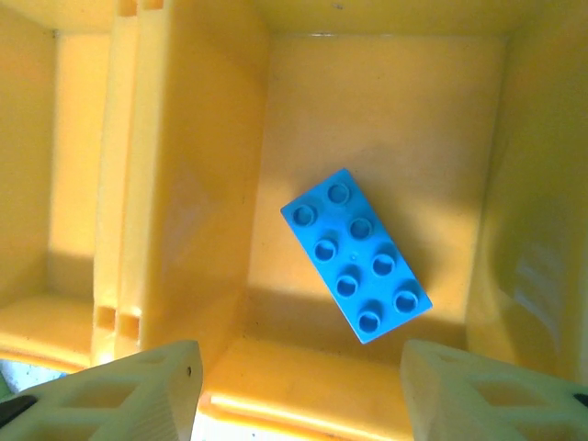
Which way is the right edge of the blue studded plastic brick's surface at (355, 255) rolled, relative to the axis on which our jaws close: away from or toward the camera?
Toward.

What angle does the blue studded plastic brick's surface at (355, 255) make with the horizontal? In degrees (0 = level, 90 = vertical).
7°.

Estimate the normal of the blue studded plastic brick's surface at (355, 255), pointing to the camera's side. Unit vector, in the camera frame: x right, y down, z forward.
(-0.19, -0.03, -0.98)

